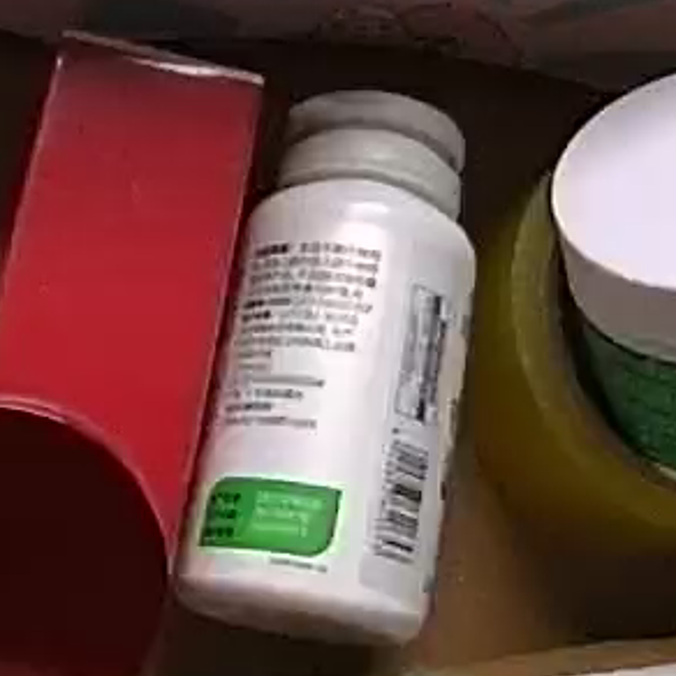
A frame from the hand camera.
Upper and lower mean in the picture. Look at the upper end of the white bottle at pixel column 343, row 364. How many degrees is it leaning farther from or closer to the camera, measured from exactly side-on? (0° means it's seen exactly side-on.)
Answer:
22 degrees farther.
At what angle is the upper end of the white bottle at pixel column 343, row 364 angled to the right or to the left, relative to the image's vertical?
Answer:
8 degrees right.
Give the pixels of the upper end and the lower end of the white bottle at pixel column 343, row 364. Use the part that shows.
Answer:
column 379, row 91 and column 301, row 635
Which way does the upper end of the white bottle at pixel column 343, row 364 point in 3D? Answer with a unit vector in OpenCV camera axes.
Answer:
(0.13, -0.92, 0.37)
